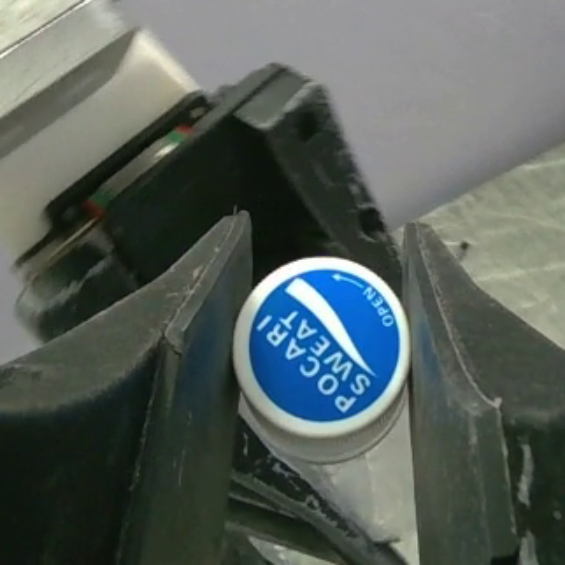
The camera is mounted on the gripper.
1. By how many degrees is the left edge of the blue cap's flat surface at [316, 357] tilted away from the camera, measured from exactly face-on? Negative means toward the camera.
0
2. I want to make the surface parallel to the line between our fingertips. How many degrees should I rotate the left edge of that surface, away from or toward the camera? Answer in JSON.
{"turn": "away", "degrees": 3}
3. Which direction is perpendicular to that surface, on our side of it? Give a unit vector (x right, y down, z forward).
[-0.04, -0.20, -0.98]
